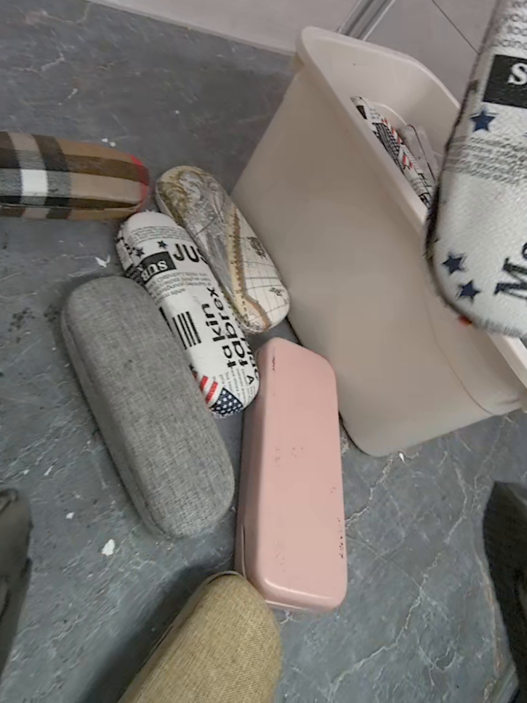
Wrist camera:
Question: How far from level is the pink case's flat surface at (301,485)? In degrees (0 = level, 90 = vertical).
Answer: 0 deg.

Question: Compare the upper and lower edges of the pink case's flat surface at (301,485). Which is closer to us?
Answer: Lower.

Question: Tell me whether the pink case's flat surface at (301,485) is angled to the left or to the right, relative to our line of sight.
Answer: Right.

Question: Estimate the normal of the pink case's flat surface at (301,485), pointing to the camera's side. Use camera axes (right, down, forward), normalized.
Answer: (0.53, -0.44, -0.73)

